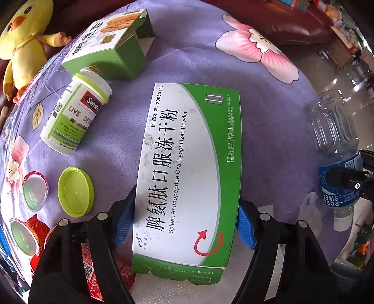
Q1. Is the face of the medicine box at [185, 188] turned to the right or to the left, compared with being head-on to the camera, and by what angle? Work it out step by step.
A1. Normal (right, down, forward): x=-0.05, y=-0.24, z=-0.97
Result: 3° left.

